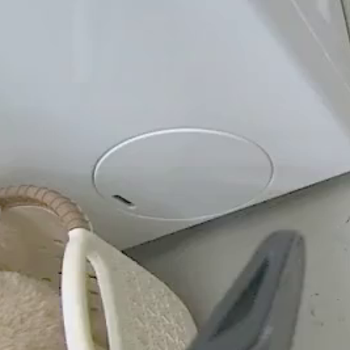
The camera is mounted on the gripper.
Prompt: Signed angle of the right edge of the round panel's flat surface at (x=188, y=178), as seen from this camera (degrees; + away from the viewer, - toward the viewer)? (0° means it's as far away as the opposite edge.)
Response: 7

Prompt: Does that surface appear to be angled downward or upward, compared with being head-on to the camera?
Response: Down.

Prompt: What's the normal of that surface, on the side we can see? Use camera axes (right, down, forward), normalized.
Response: x=0.05, y=0.84, z=-0.54

